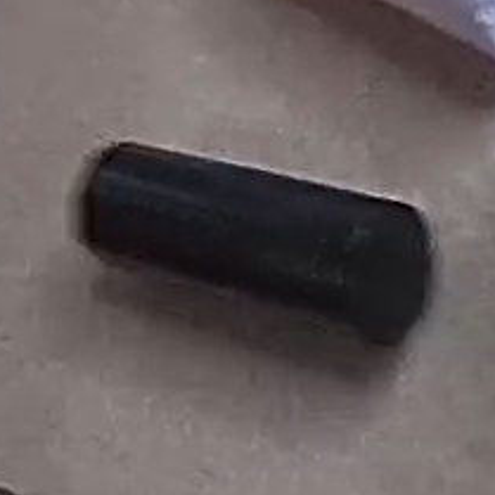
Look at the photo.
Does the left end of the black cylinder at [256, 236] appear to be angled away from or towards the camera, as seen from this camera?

away from the camera

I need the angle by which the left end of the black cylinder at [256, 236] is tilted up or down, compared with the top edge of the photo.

15 degrees up

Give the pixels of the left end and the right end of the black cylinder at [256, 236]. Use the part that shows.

[80, 189] and [434, 281]

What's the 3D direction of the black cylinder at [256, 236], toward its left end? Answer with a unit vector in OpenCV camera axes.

(-0.75, -0.19, 0.63)

